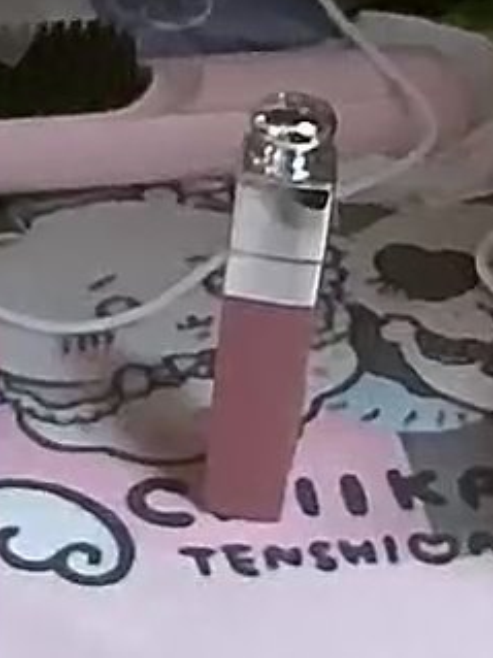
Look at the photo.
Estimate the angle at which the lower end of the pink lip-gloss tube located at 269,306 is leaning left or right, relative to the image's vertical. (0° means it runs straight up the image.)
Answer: 8° left
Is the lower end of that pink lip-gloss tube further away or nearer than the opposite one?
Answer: further away
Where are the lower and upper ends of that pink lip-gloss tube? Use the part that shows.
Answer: 240,518 and 297,94
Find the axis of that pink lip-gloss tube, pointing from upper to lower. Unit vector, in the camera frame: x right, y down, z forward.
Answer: [-0.10, 0.80, 0.59]
